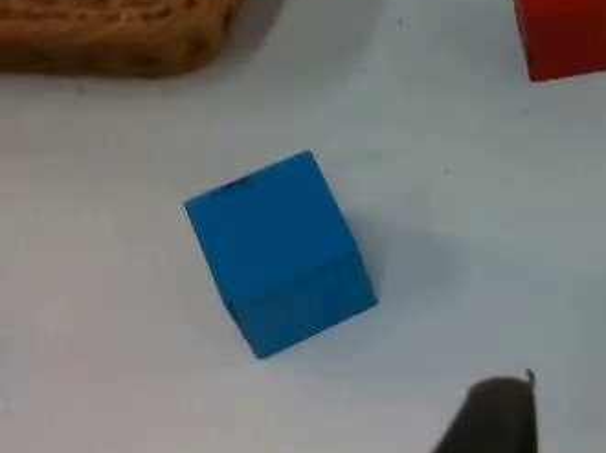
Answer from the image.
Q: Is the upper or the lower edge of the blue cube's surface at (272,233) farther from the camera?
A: upper
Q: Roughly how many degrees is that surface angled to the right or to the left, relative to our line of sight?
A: left by 16°
